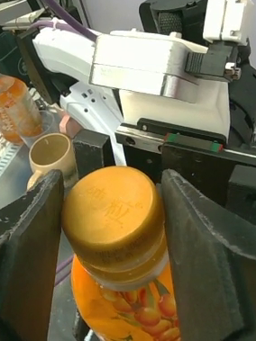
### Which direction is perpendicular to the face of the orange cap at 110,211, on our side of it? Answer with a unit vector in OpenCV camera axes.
x=-0.17, y=-0.62, z=-0.77

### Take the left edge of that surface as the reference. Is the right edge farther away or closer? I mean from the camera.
Closer

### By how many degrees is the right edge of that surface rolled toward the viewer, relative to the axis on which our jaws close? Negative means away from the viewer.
11

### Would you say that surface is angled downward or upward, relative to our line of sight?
Up

